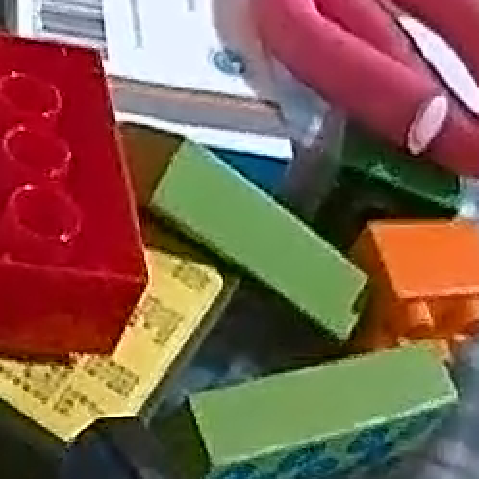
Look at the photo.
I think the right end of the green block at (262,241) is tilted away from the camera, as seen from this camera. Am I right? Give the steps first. Ends: right (361,314); left (160,168)
Axis, left to right (right, down, forward): [0.68, 0.47, 0.57]
Result: Yes
